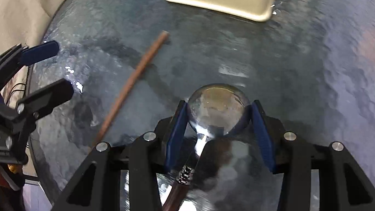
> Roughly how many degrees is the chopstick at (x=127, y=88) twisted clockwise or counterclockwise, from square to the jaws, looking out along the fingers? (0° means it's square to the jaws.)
CW by 32°.
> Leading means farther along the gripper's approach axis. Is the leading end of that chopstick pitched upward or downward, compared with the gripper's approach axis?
Up.
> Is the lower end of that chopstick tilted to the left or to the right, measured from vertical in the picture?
Left.
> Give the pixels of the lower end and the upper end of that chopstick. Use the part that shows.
(x=94, y=148) and (x=166, y=31)
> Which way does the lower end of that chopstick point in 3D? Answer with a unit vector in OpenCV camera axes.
[-0.46, 0.87, -0.17]
